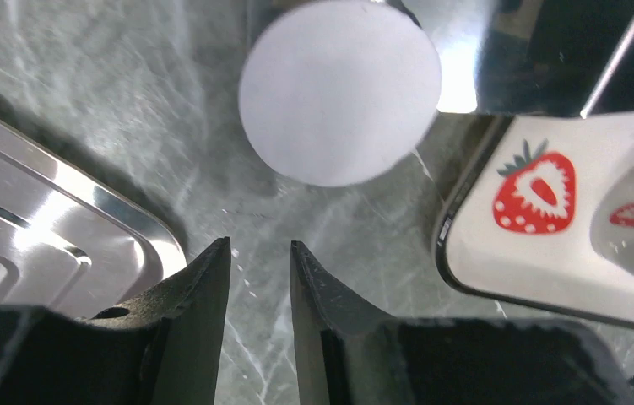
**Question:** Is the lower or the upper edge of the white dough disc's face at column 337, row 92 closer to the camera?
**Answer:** upper

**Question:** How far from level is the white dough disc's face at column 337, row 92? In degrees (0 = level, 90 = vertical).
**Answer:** 14 degrees

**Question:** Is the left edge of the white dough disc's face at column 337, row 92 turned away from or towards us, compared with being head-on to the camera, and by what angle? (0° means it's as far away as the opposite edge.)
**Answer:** 6 degrees towards

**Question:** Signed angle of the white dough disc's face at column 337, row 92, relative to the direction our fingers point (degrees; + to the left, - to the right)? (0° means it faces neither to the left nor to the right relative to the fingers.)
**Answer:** 3

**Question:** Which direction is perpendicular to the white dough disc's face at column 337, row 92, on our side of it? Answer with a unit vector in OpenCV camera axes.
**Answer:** x=0.04, y=0.56, z=-0.83

